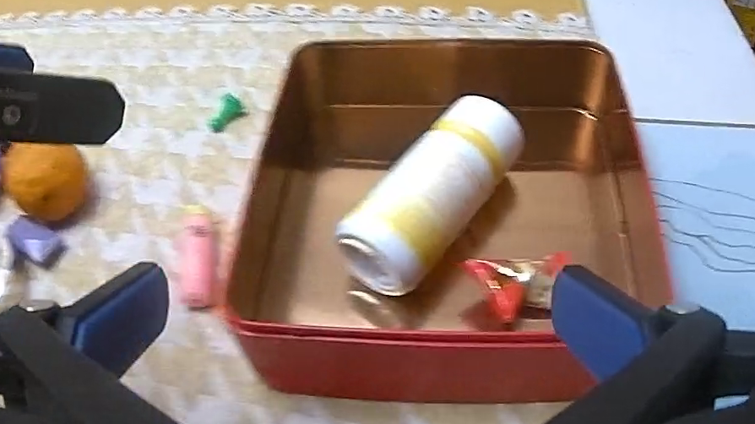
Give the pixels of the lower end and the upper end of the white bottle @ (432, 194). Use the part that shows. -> (360, 282) and (502, 105)
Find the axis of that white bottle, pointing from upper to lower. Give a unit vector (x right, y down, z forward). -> x=-0.59, y=0.69, z=-0.43
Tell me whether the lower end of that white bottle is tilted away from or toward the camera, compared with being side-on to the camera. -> toward the camera
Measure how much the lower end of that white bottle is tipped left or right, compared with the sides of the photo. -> 39° left
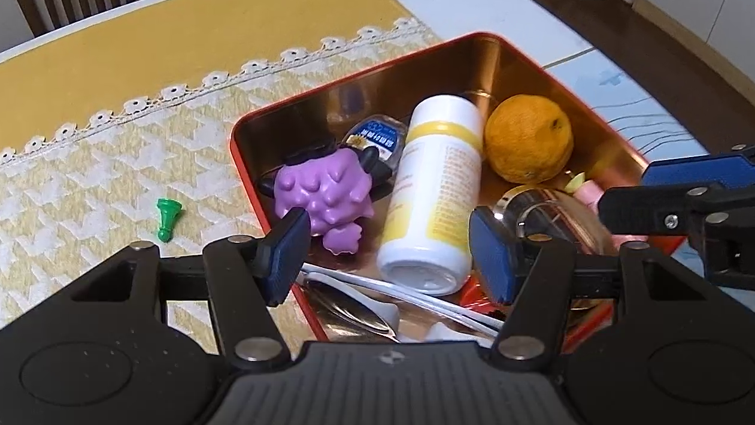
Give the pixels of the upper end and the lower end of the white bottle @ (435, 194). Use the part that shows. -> (452, 95) and (417, 292)
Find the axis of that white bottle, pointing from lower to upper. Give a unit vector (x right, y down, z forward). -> x=0.22, y=-0.83, z=0.50
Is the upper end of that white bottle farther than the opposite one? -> yes
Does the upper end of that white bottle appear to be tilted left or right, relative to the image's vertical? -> right
